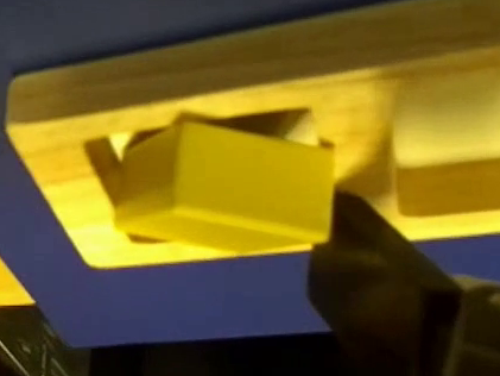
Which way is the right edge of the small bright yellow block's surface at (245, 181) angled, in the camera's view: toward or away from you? Away from me
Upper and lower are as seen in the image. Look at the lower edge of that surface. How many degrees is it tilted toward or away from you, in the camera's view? 8 degrees toward me
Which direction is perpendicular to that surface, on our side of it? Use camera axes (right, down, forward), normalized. [0.41, -0.12, -0.90]
